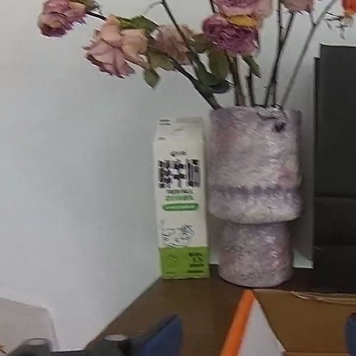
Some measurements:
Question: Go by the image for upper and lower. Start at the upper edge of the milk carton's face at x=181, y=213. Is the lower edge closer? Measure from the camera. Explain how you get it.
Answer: Normal (right, down, forward): x=-0.13, y=0.08, z=-0.99
Result: No.

